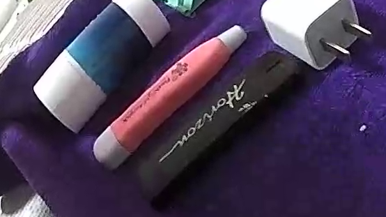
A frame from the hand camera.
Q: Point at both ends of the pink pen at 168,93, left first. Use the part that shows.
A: 99,162 and 243,29
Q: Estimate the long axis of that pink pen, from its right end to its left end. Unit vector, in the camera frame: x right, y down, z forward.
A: (-0.75, 0.66, -0.02)
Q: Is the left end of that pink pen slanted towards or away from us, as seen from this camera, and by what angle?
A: 0 degrees
